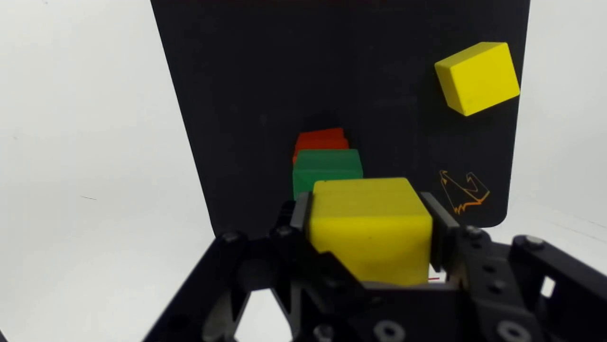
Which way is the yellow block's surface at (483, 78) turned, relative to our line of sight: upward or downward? down
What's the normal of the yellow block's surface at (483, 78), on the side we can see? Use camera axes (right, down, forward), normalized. x=-0.09, y=0.42, z=-0.90
